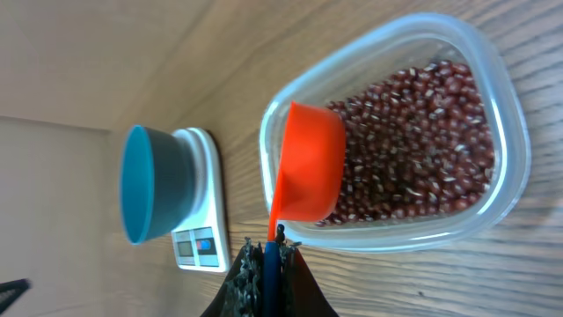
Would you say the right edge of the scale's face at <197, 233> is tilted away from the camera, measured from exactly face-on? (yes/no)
No.
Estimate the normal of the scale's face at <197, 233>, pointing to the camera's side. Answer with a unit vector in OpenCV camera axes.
x=-0.72, y=0.05, z=-0.69
